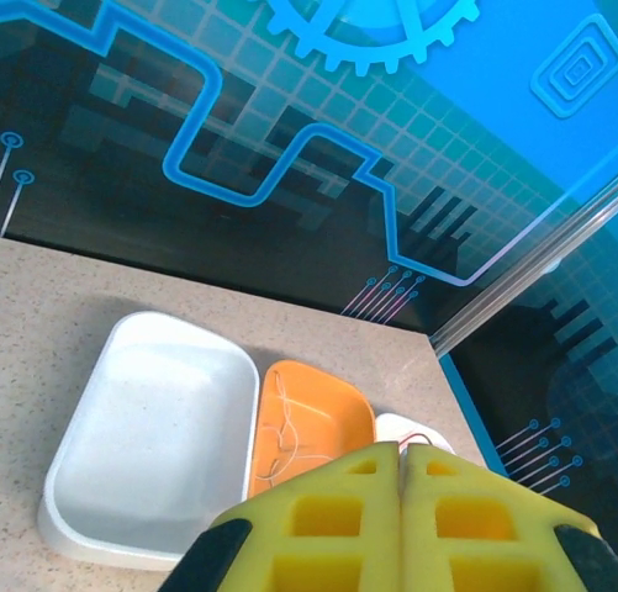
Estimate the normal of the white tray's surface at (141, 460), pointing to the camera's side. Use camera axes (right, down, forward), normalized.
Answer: (0.56, -0.61, -0.56)
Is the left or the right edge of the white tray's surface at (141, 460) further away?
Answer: right
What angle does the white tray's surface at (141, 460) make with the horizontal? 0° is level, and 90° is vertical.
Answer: 1 degree
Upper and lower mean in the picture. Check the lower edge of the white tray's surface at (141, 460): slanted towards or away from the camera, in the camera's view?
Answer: towards
